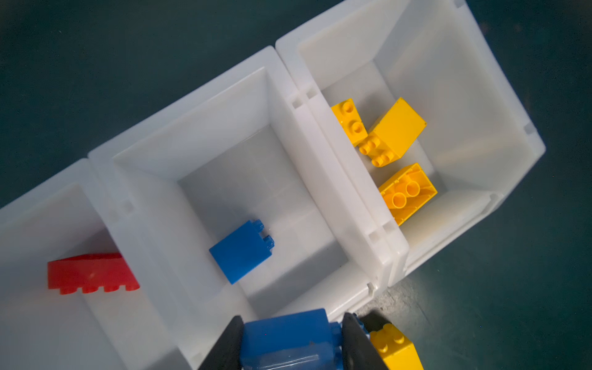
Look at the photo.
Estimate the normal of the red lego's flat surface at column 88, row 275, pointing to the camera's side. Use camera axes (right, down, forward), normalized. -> x=0.14, y=-0.14, z=-0.98
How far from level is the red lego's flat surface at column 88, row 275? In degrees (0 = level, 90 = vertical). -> 4 degrees
